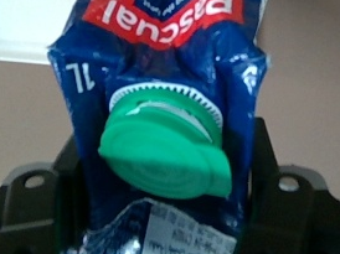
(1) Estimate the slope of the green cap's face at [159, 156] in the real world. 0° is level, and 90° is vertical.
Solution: 14°.
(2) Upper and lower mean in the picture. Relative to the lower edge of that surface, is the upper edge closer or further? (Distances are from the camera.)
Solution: Closer.
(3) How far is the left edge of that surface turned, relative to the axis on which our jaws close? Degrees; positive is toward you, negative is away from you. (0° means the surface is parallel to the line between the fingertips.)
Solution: -10
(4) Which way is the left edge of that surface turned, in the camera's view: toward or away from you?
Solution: Away.
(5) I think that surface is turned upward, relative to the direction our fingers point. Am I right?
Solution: No.
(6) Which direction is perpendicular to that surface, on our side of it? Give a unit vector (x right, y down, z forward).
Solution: [-0.23, 0.71, -0.66]
